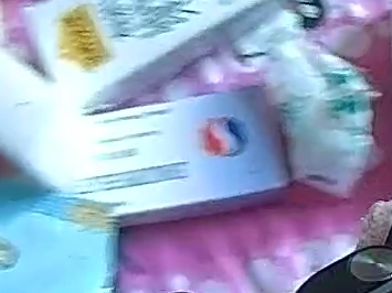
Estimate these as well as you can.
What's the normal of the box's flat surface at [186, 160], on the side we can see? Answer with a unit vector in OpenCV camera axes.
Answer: (-0.14, -0.40, -0.91)
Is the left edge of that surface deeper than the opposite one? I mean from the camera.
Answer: Yep.
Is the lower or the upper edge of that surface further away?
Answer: Upper.
